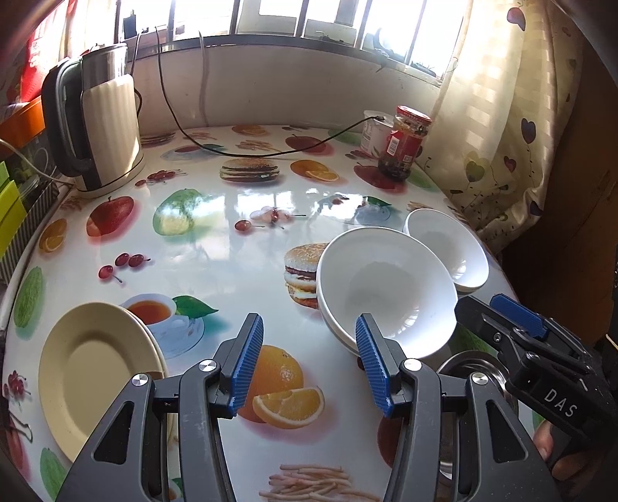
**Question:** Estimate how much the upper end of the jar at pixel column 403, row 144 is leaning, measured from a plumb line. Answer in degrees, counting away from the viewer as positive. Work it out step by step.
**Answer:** Ends: upper column 415, row 110; lower column 390, row 178
Axis, lower to upper (right, down, forward): [0.15, -0.67, -0.73]
Up: [0.17, -0.65, -0.74]
Result: 1

